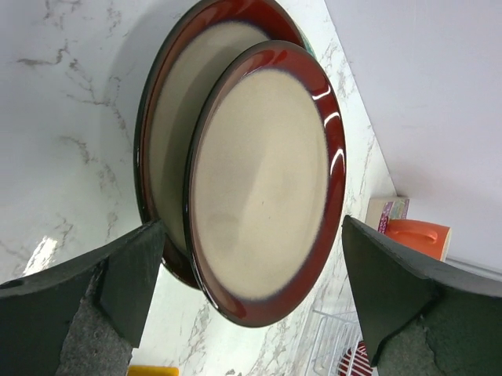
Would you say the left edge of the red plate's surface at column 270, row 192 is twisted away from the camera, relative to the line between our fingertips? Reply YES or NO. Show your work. Normal (right, down, forward): x=0.77, y=0.12, z=-0.63
Line between the fingertips: x=1.00, y=-0.01, z=-0.02
Result: NO
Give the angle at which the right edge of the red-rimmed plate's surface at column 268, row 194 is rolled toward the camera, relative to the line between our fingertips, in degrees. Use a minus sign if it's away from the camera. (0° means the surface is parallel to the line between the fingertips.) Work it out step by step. Normal (right, down, forward): x=0.77, y=0.12, z=-0.63
Line between the fingertips: x=1.00, y=-0.01, z=-0.02
Result: -51
